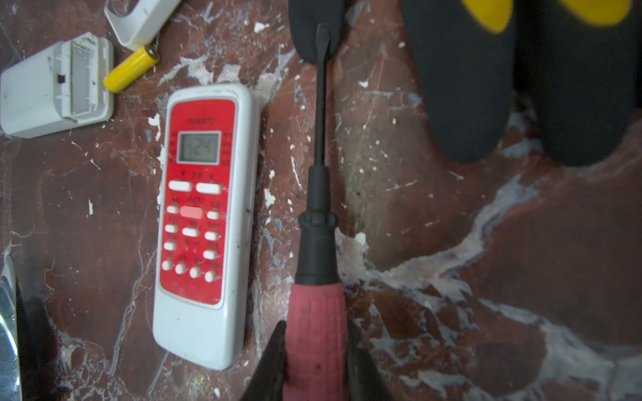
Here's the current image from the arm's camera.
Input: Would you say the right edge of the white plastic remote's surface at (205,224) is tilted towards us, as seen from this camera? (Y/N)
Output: Y
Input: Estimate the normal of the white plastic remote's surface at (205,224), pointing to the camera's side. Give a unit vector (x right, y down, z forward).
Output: (-0.30, -0.02, -0.95)
